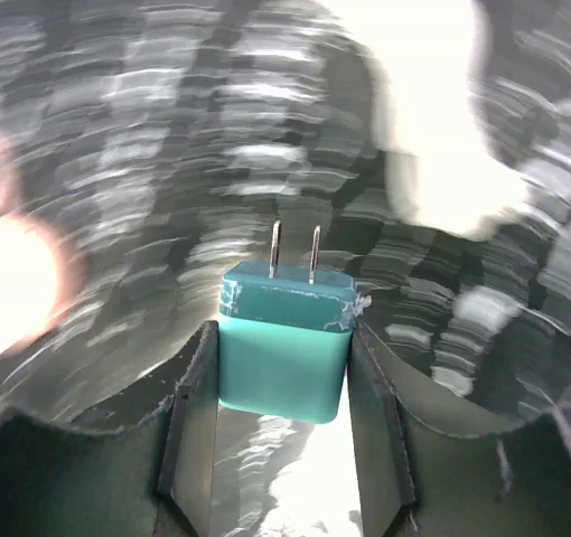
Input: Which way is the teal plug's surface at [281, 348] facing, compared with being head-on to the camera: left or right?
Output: left
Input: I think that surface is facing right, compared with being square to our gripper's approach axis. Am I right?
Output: no
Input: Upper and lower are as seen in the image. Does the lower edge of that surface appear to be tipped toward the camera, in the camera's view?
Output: no
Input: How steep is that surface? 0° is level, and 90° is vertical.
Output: 17°
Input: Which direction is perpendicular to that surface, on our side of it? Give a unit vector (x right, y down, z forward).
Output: (-0.15, 0.18, -0.97)
